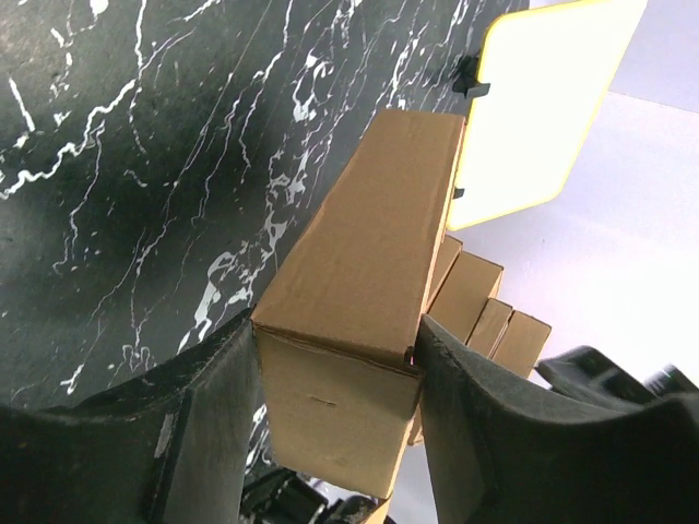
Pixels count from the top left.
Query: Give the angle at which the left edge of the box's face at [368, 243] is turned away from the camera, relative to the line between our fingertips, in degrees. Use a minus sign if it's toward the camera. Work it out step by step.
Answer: Normal (right, down, forward): x=0.02, y=-0.74, z=-0.67
Line between the fingertips: x=1.00, y=0.00, z=0.01
Result: -1
